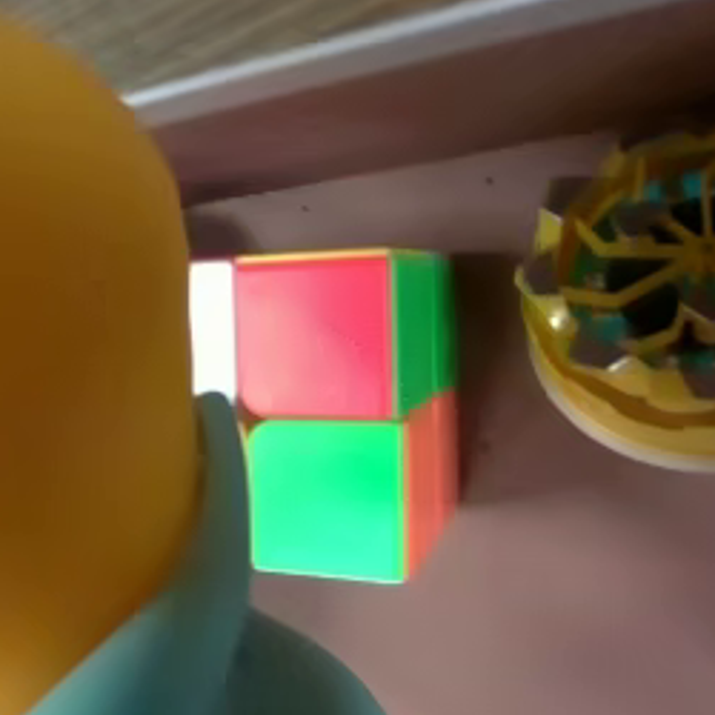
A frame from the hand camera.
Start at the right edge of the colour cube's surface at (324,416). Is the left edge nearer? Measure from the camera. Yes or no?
no
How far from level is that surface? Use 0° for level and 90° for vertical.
1°
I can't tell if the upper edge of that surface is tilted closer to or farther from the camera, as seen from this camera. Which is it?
closer
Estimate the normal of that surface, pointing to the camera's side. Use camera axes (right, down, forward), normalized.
[-0.26, 0.08, -0.96]
